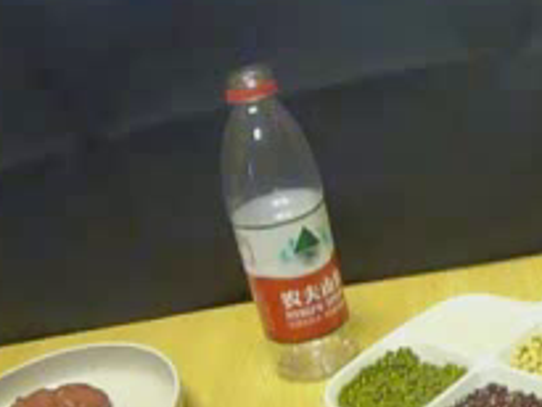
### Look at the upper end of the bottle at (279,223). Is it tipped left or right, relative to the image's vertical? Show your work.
Ends: upper (244,66); lower (319,378)
Result: left

